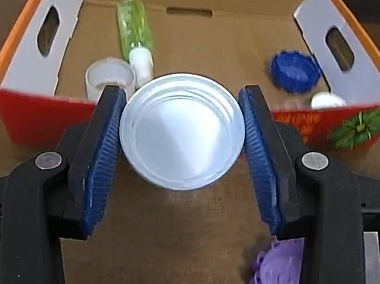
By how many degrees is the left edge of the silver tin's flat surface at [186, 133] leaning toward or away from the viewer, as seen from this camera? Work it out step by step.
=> Normal (right, down, forward): [0.00, -0.13, -0.99]
Result: 1 degree away
